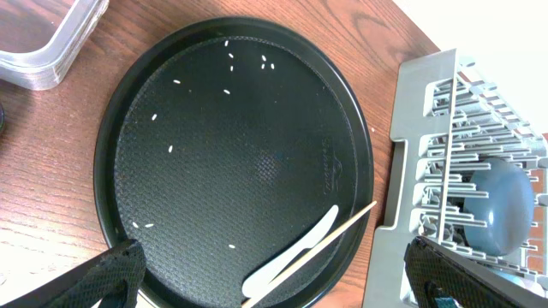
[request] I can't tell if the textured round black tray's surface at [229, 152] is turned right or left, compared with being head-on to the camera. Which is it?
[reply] Right.
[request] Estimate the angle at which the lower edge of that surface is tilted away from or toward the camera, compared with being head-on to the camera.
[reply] 4 degrees toward the camera.
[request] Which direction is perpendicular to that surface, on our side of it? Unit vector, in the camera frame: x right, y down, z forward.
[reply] (0.54, -0.06, -0.84)
